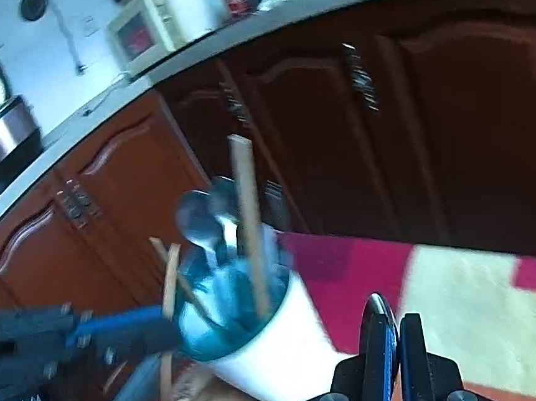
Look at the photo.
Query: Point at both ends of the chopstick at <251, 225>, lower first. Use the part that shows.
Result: <266, 316> and <241, 133>
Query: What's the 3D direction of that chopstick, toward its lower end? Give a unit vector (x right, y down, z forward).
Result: x=0.09, y=0.87, z=0.49
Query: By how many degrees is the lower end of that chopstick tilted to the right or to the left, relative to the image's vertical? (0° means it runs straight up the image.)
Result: to the right by 8 deg
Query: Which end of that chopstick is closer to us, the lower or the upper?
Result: the upper end
